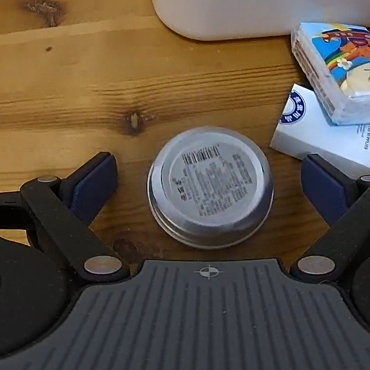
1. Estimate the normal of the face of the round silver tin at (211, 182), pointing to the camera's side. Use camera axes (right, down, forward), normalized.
x=0.01, y=-0.35, z=-0.94
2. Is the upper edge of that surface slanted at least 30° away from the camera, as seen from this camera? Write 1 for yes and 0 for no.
0
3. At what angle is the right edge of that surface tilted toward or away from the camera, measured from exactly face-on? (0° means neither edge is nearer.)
away from the camera by 4°
